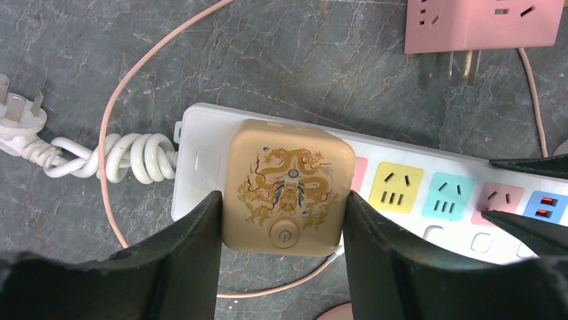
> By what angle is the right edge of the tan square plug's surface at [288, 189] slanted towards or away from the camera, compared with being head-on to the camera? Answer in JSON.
{"direction": "away", "degrees": 8}
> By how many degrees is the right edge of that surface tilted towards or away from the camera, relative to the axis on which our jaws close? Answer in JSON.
{"direction": "away", "degrees": 7}
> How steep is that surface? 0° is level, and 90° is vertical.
5 degrees.
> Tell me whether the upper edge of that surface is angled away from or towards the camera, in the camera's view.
Towards.
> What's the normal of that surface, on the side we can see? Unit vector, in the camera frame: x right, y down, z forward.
(0.11, 0.18, -0.98)
